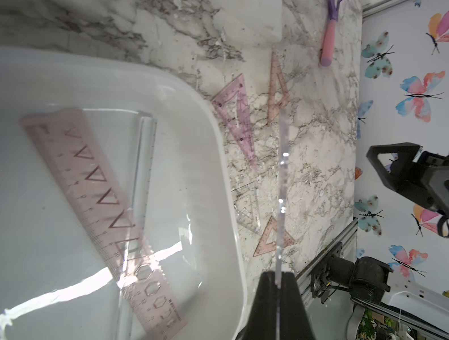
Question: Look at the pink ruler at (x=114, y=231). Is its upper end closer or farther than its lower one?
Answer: closer

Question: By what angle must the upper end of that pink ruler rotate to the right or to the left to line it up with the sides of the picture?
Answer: turn it 29° to the right

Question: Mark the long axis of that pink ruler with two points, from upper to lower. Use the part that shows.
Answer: (x=47, y=112) and (x=174, y=336)

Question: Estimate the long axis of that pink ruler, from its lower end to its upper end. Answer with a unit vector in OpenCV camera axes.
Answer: [-0.27, -0.92, -0.29]

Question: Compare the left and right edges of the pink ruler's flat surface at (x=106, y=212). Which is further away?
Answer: the right edge

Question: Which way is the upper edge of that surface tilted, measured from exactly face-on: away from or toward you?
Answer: toward me

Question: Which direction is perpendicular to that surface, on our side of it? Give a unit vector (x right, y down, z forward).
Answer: [0.59, 0.08, -0.80]

